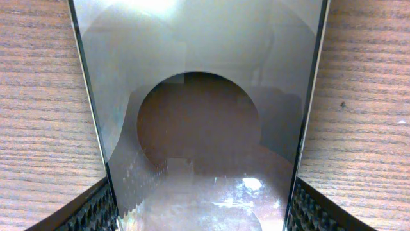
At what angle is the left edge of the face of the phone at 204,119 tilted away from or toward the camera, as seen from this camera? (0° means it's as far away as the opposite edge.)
Away by 2 degrees.
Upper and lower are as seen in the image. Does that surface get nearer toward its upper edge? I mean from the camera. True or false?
True.
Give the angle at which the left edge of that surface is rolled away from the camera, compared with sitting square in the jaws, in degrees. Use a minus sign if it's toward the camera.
1
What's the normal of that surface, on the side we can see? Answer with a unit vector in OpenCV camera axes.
[-0.03, 0.38, -0.93]
